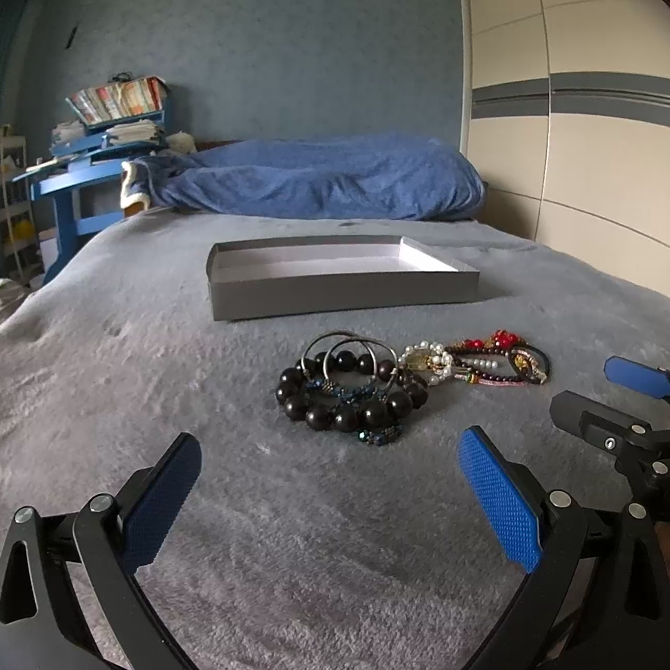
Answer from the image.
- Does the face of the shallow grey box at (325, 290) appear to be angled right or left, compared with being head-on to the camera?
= right
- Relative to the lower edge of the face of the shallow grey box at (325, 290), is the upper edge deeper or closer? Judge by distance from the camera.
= closer
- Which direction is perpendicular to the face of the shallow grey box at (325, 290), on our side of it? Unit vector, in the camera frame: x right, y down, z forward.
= [0.31, 0.49, -0.82]
